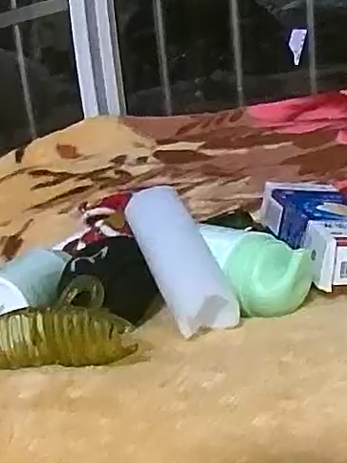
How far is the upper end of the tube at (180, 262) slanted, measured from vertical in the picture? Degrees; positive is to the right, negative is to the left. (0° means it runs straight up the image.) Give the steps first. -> Ends: upper (144, 187); lower (217, 336)
Result: -26
